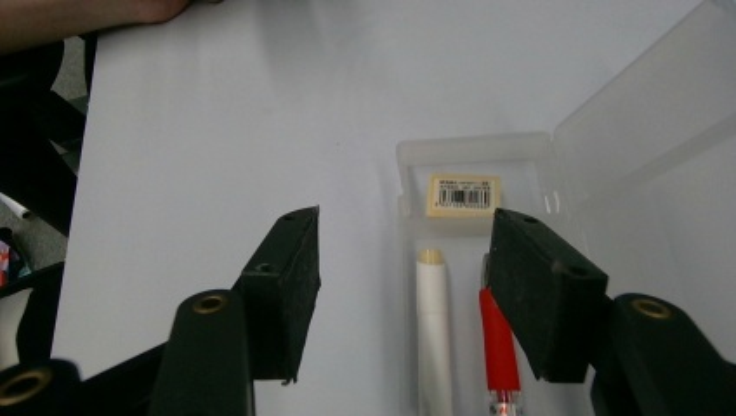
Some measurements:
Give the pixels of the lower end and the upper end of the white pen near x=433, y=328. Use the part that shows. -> x=436, y=415 and x=431, y=250
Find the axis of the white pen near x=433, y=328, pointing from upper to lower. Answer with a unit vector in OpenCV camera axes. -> (-0.01, 0.96, -0.26)
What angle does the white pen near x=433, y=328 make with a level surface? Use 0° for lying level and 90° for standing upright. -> 11°.
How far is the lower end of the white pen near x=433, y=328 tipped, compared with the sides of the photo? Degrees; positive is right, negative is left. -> 2
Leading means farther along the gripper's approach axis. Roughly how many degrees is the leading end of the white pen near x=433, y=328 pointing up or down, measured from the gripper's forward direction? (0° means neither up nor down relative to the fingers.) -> 57° up.
